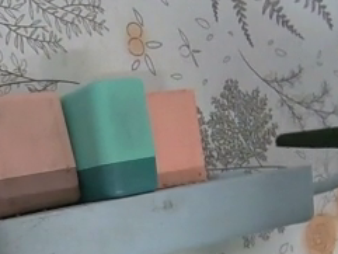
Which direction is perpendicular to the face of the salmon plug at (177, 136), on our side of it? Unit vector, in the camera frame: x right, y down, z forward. [0.77, -0.24, -0.60]
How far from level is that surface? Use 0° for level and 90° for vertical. 9 degrees.
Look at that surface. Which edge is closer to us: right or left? Left.
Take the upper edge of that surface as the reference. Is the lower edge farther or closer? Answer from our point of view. Closer.
